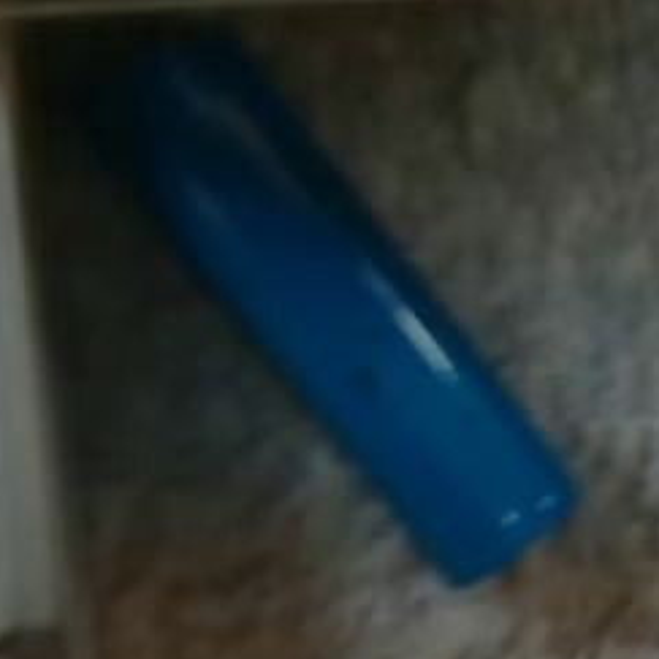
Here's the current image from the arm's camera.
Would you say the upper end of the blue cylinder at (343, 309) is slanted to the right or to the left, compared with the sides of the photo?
to the left
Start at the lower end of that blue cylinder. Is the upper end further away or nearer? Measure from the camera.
further away
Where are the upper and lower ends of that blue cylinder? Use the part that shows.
(145, 52) and (528, 550)
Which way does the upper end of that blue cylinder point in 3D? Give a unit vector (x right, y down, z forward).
[-0.59, -0.80, 0.14]
